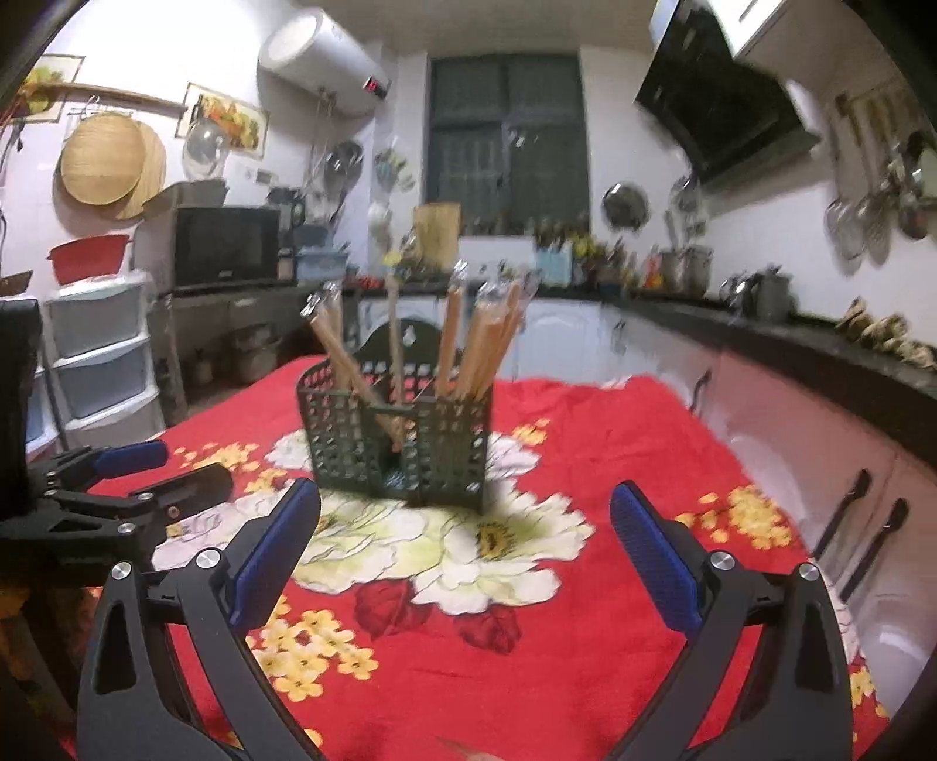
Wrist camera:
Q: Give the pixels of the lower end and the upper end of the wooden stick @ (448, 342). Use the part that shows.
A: (440, 397) and (457, 286)
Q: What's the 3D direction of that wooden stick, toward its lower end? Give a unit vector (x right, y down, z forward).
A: (-0.17, 0.89, 0.42)
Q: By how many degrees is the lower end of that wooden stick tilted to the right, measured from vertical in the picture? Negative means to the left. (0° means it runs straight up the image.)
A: -9
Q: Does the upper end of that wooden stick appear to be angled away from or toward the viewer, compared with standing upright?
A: toward
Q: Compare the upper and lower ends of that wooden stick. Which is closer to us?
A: upper
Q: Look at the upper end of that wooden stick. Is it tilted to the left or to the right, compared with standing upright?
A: right
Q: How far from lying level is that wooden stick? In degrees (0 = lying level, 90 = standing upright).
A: 78°
